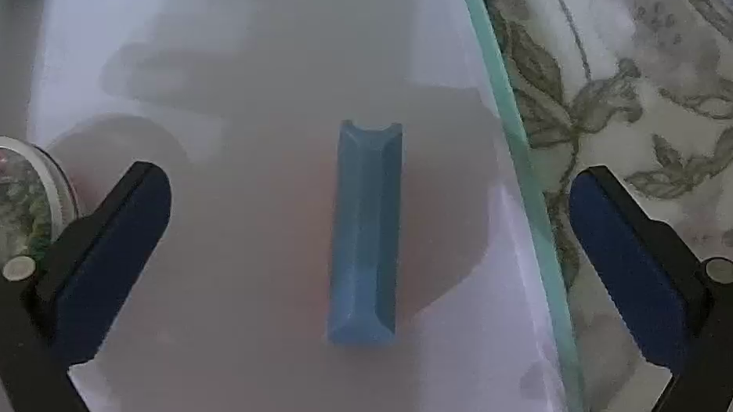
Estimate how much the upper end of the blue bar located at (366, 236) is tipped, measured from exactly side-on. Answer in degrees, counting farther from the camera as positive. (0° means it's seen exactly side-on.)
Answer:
6
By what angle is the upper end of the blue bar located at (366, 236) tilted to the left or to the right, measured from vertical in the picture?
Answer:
3° right
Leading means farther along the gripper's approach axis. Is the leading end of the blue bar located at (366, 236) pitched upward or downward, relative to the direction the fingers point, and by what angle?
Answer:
44° up
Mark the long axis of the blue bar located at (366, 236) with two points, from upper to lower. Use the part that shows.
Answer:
(371, 123) and (360, 347)
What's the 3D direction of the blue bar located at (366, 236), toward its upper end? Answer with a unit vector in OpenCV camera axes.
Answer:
(0.05, -0.99, 0.16)
